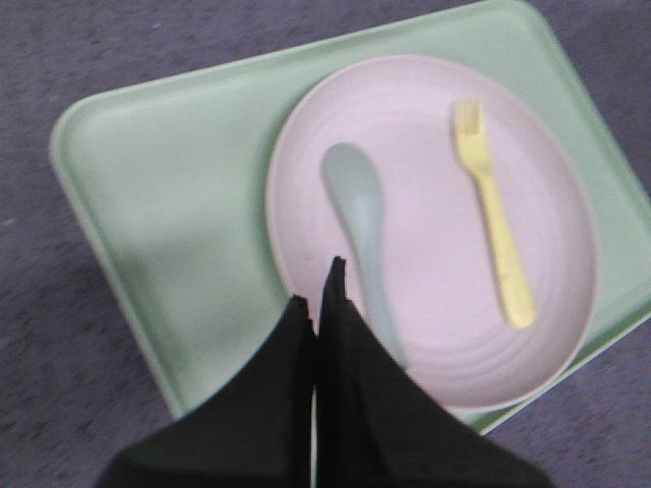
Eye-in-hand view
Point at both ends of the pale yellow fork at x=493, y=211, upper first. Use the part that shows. x=460, y=100 and x=527, y=326
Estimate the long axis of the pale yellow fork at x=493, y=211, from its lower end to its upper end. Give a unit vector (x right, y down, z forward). (-0.22, -0.96, 0.15)
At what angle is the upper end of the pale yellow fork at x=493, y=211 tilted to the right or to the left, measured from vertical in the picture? 17° to the left
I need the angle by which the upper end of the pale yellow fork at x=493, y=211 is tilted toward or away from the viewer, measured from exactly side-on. 8° away from the viewer
